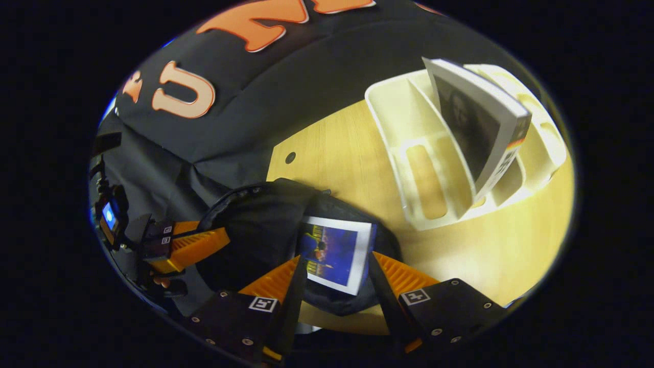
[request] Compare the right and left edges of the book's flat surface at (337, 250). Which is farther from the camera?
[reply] the left edge
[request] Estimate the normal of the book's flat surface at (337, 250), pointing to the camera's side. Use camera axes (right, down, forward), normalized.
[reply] (-0.56, -0.28, -0.78)
